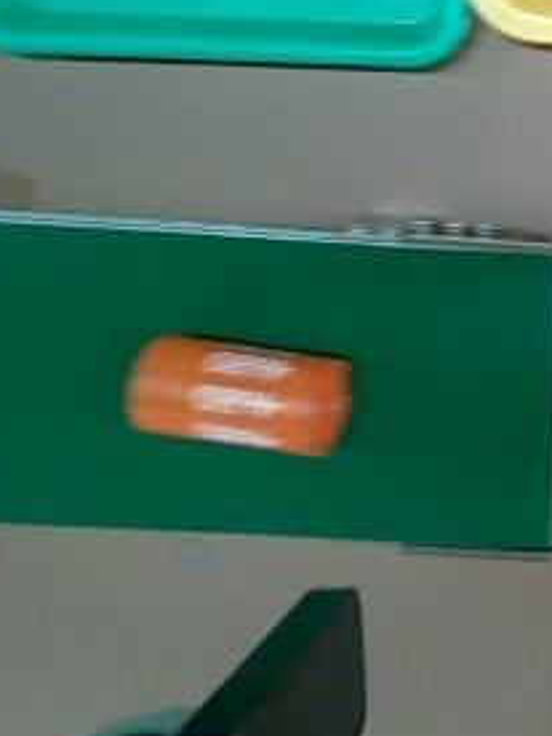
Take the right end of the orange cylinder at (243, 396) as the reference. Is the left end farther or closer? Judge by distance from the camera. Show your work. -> Ends: left (129, 379); right (349, 412)
Axis, right to left (right, down, forward): x=-0.91, y=-0.17, z=0.39
Result: farther
